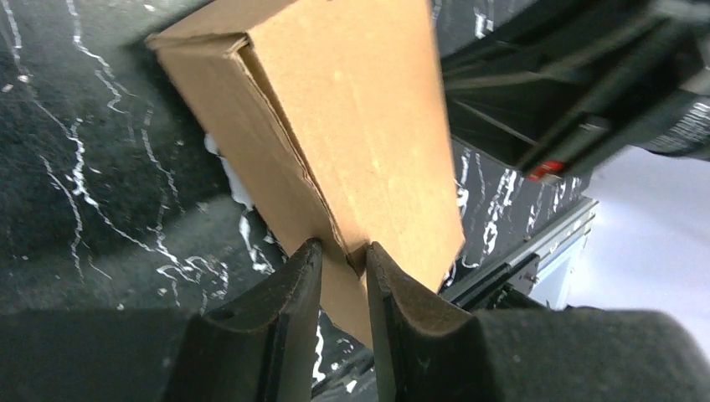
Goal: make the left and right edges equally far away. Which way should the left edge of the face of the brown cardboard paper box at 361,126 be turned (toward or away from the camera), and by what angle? turn it 48° away from the camera
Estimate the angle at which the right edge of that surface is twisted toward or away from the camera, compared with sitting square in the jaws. 46° away
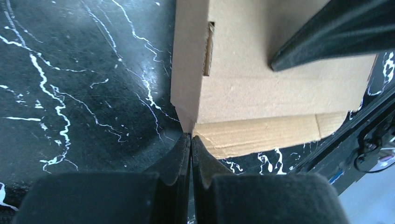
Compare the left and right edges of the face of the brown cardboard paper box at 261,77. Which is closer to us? left
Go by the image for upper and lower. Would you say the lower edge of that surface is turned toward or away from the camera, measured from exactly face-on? away
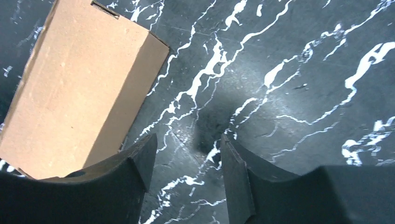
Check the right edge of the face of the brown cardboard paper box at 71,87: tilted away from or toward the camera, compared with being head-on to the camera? toward
